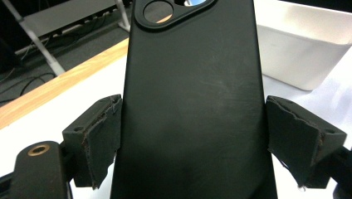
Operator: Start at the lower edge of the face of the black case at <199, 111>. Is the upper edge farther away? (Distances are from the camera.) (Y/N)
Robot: Y
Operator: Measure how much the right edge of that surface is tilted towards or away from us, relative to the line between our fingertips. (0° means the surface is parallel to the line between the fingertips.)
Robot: 1° away
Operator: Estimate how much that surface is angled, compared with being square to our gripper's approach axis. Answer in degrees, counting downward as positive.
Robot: -32
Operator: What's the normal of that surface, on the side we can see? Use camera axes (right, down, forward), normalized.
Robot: (0.02, -0.26, -0.97)
